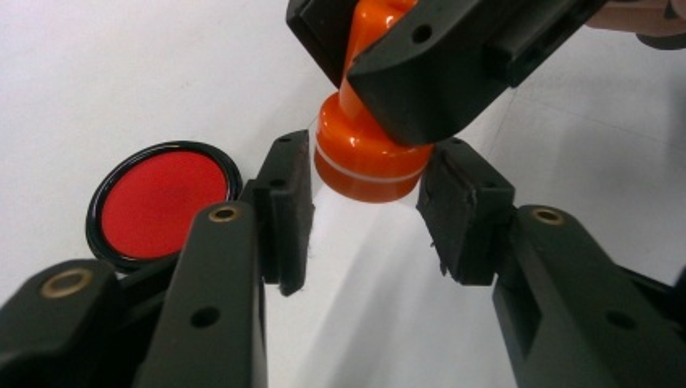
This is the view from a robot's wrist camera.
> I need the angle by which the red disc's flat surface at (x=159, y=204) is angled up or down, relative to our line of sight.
35° up
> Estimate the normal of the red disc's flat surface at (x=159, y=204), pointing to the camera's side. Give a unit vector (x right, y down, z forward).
x=-0.03, y=-0.54, z=-0.84
